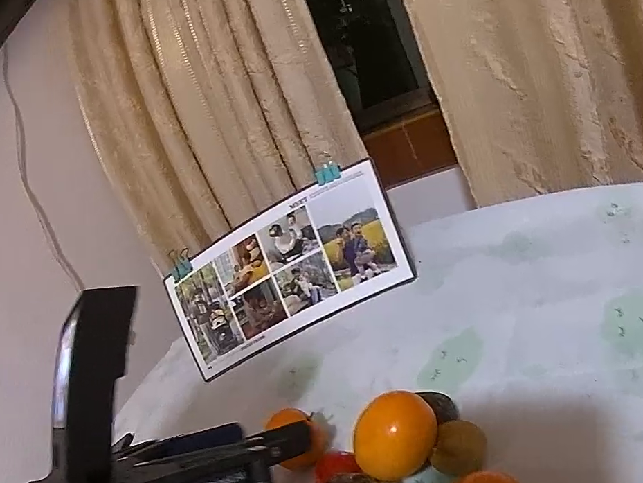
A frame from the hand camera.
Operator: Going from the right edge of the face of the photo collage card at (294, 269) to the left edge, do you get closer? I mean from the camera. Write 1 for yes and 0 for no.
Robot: 0
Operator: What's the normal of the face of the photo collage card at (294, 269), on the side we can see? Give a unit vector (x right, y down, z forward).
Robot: [-0.31, -0.02, -0.95]
